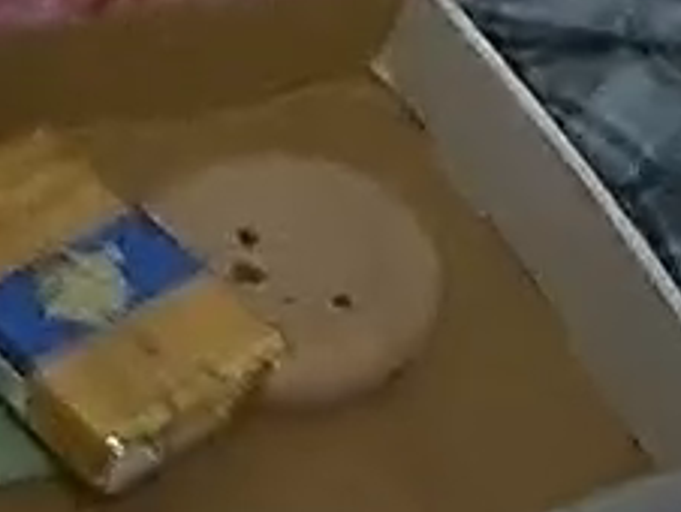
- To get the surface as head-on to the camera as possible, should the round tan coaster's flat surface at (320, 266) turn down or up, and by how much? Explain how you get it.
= Normal (right, down, forward): x=0.15, y=-0.63, z=-0.77
Result: Turn it down by 39°
